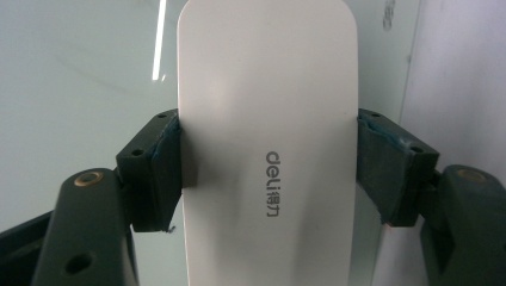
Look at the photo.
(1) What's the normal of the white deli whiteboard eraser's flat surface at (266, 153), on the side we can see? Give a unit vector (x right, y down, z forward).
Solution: x=0.01, y=0.11, z=-0.99
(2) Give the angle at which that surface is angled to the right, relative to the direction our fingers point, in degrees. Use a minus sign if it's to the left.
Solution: 1
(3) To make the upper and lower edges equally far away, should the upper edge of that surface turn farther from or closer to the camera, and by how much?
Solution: Turn it 8 degrees farther from the camera.
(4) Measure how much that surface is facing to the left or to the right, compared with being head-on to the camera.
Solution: 4 degrees right.
